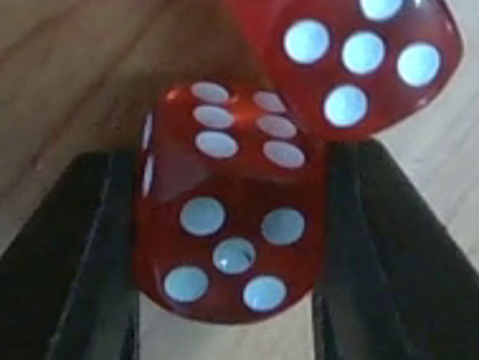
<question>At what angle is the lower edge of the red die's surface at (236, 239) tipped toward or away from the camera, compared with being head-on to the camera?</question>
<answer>Away by 34 degrees</answer>
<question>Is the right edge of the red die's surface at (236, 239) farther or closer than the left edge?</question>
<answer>Farther</answer>
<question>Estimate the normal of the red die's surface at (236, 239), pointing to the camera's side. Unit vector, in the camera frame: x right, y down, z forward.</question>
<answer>x=0.15, y=0.50, z=-0.85</answer>
